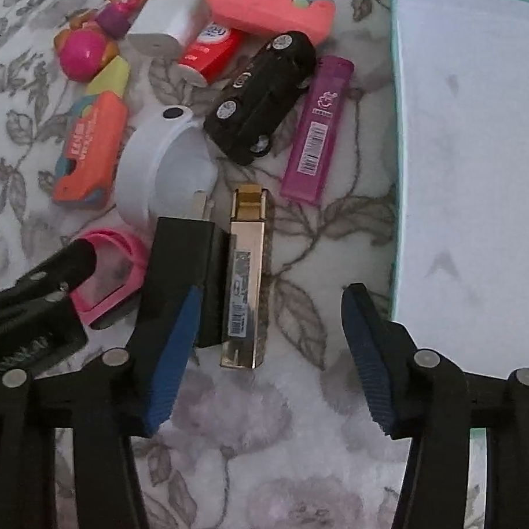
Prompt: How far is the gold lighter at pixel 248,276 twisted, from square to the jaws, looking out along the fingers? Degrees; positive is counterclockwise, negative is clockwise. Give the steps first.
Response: Ends: upper 252,184; lower 245,368
Axis, lower to upper (right, down, forward): [0.04, -1.00, 0.08]
Fingers: [0.01, -0.44, 0.90]
Result: -2

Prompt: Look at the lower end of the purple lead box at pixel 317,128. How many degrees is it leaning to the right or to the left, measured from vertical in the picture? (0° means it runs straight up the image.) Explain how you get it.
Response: Ends: lower 298,201; upper 335,55
Result: 14 degrees left

